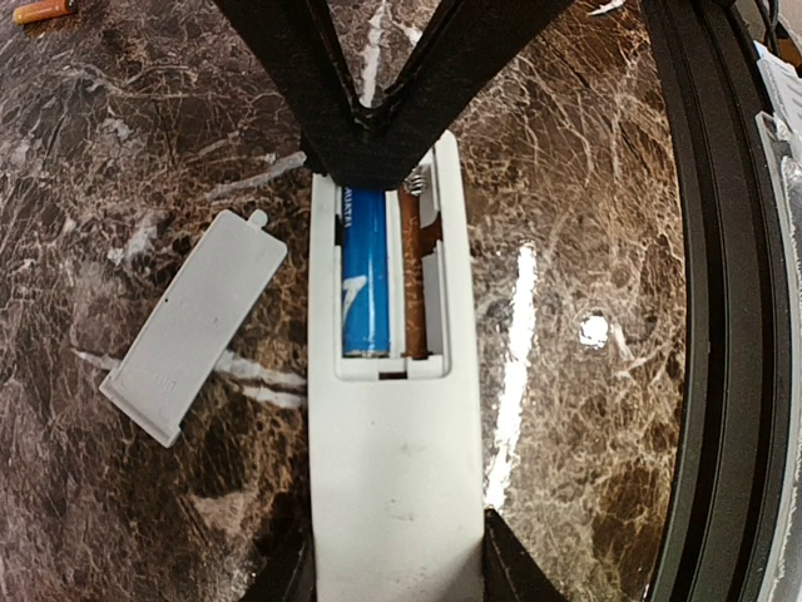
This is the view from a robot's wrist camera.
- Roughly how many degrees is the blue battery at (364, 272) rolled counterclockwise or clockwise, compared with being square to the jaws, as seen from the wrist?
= 1° CCW
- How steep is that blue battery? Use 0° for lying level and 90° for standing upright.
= 2°
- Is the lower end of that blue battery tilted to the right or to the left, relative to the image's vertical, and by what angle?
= 1° right
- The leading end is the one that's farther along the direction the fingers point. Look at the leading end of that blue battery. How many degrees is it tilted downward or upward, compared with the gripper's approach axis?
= 55° up
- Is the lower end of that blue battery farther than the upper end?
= no
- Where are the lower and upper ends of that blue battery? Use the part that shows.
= (366, 356) and (363, 188)
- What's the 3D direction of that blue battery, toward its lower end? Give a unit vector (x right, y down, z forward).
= x=0.04, y=0.98, z=-0.20
